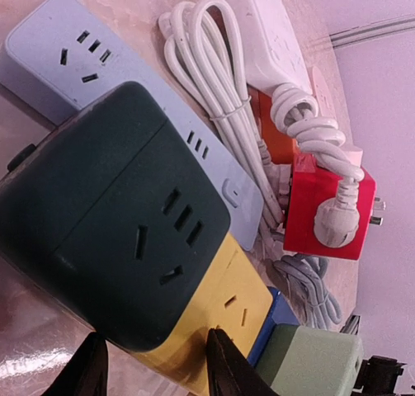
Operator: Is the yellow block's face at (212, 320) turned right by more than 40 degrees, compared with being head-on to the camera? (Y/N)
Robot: Y
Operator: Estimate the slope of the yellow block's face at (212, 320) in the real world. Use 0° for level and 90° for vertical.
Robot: 1 degree
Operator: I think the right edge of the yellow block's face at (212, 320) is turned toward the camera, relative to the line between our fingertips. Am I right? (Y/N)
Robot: N
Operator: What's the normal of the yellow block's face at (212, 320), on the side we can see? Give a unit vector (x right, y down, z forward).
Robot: x=0.76, y=-0.05, z=-0.65
